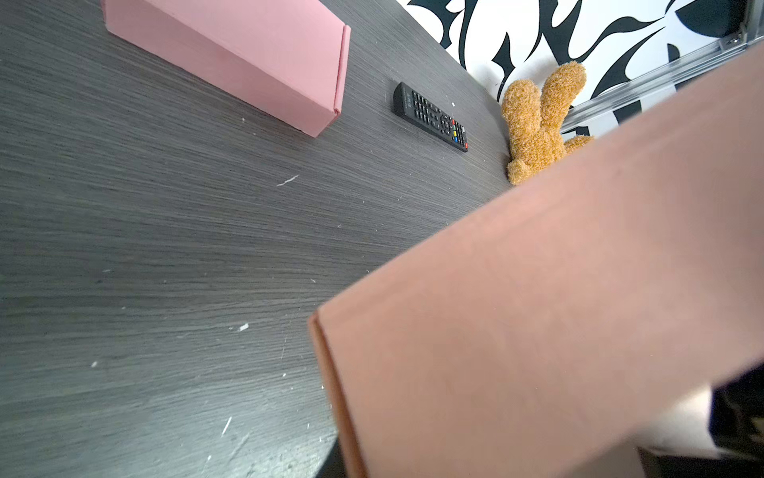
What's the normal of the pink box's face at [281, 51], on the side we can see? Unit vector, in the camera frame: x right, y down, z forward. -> x=0.66, y=-0.16, z=-0.73
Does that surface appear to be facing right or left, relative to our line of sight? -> right
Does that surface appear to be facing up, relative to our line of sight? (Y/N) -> Y
